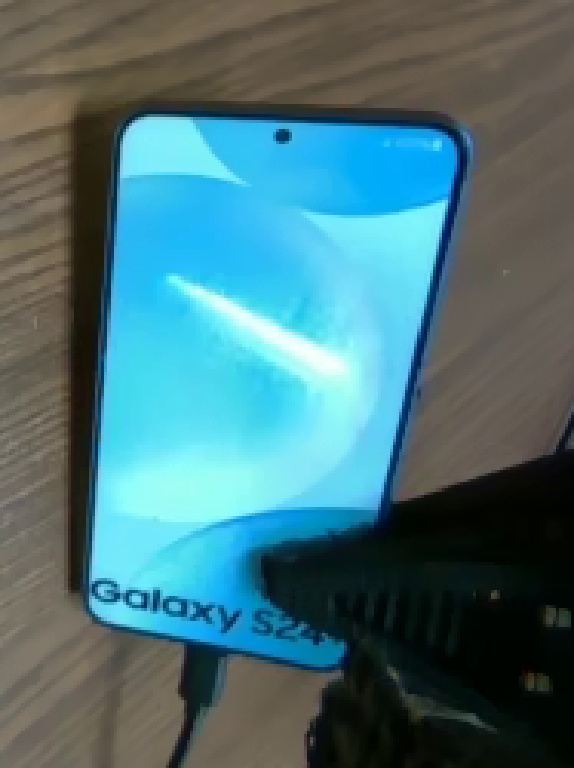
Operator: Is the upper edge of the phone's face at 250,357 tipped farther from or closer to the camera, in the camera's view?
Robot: closer
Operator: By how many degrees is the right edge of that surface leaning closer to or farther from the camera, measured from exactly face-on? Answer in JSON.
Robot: {"direction": "none", "degrees": 0}
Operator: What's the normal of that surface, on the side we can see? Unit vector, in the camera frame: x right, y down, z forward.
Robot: (0.03, 0.46, -0.89)
